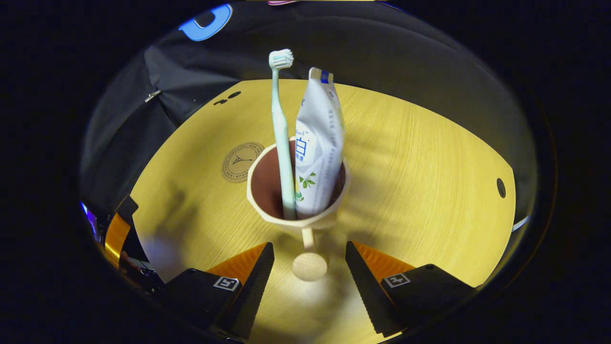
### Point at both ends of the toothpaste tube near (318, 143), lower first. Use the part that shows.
(309, 219) and (324, 68)

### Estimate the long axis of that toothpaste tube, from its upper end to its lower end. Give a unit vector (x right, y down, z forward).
[-0.05, 0.87, 0.48]

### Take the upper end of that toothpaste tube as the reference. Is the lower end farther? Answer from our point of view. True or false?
true

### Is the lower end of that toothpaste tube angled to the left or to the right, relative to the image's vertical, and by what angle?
to the left by 6°

